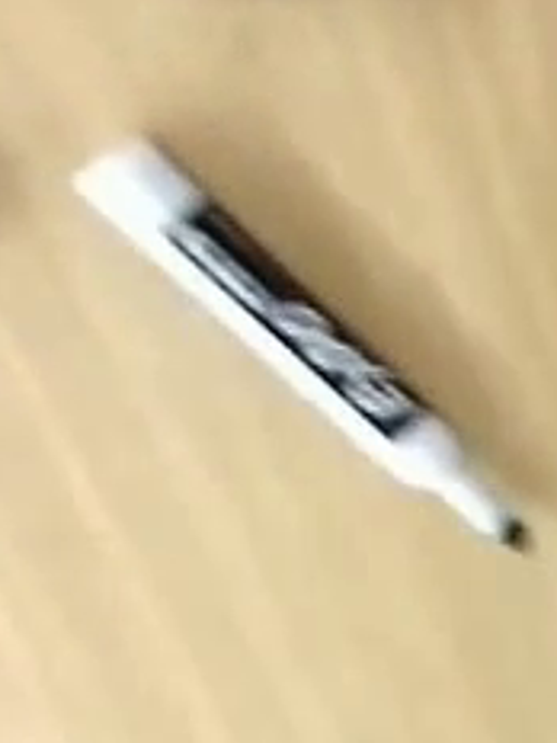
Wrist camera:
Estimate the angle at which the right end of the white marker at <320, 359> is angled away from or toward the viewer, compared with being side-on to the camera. Away by 4°
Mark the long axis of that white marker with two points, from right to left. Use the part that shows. <523, 545> and <97, 155>
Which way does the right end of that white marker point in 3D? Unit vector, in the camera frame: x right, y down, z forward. (0.72, 0.70, 0.05)
